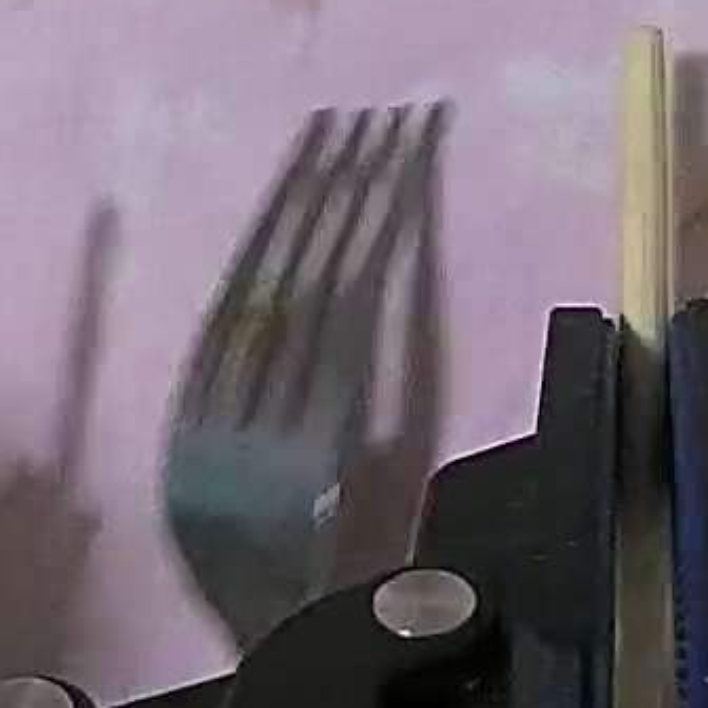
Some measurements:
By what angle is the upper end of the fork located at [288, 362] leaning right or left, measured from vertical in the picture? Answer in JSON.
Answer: {"direction": "right", "degrees": 16}
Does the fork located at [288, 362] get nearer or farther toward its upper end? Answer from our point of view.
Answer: farther
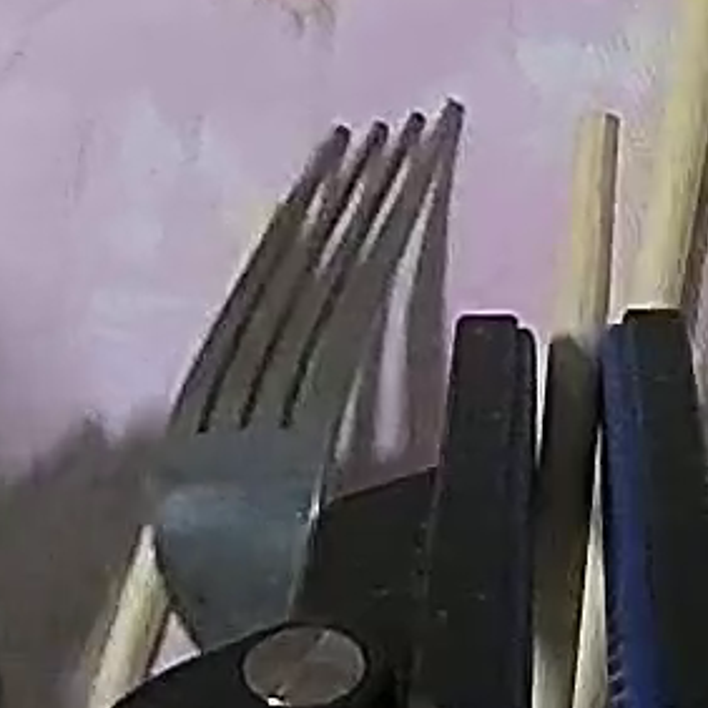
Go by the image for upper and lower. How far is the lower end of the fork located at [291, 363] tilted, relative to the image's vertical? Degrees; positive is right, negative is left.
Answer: -23
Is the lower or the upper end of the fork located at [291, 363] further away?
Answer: upper
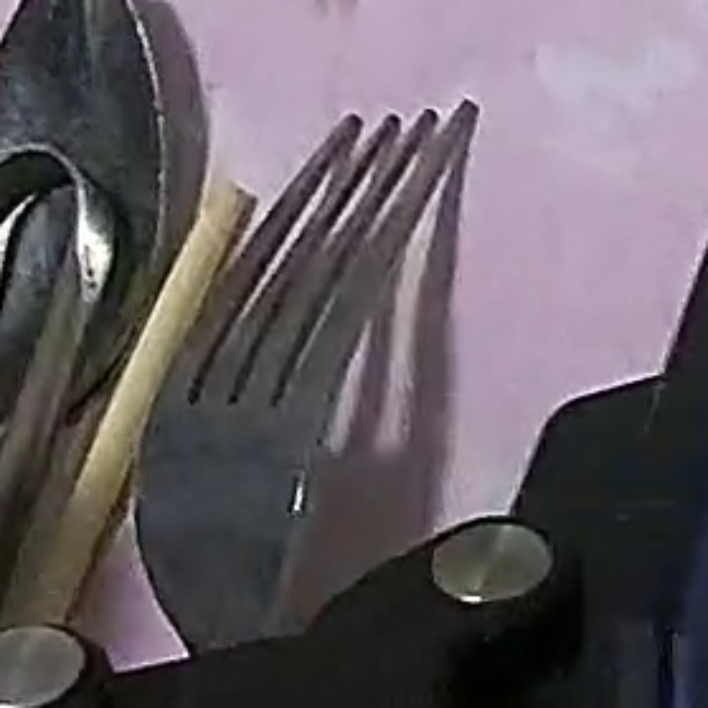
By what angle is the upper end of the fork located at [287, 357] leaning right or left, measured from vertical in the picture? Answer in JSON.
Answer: {"direction": "right", "degrees": 25}
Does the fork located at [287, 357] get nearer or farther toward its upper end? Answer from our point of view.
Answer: farther
